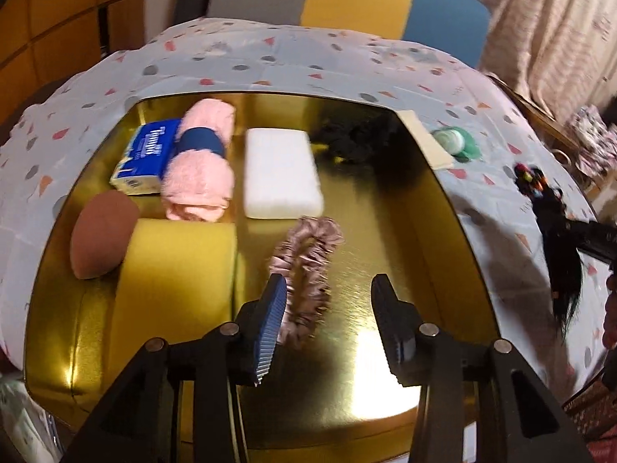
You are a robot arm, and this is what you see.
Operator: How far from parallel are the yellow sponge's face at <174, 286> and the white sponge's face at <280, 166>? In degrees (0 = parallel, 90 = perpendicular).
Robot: 1 degree.
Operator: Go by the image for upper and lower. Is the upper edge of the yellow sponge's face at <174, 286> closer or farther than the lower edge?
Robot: Farther.
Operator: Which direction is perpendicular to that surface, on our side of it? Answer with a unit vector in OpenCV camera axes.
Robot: x=0.18, y=-0.52, z=-0.83
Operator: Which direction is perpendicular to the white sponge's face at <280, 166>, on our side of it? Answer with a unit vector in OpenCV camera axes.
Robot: x=0.19, y=-0.54, z=-0.82
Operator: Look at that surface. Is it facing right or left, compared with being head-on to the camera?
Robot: Right.
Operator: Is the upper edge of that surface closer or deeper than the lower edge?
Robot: Deeper.
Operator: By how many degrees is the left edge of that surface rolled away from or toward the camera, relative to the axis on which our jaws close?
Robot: 14 degrees toward.
